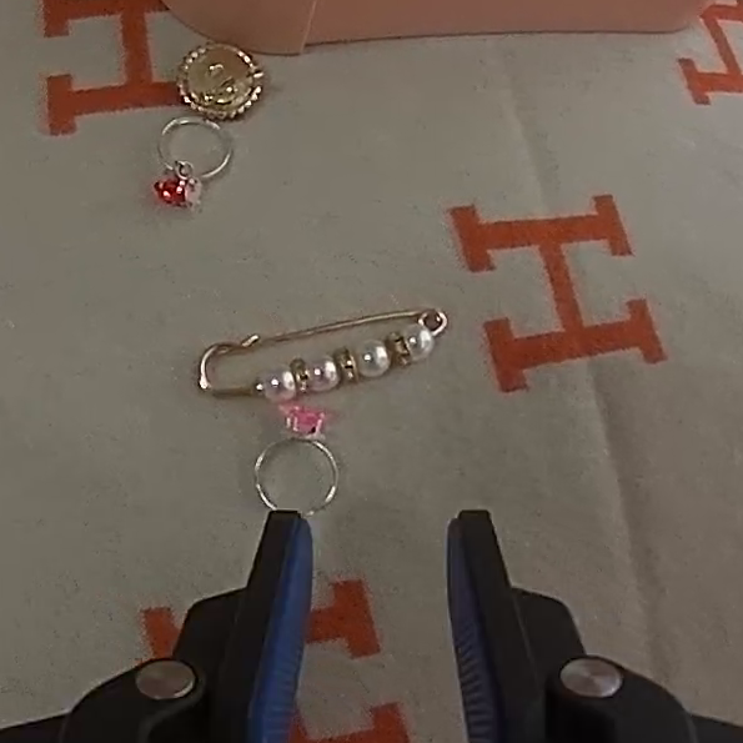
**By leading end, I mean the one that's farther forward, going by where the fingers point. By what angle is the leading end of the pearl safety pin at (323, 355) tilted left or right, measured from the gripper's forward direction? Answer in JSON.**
{"direction": "right", "degrees": 72}

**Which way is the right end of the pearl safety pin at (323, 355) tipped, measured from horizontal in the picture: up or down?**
Up

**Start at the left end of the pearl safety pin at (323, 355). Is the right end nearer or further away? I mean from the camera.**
Further away

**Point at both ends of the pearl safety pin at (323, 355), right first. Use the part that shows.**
(449, 325) and (198, 384)

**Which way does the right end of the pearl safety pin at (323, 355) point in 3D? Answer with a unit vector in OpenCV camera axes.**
x=0.95, y=-0.23, z=0.23

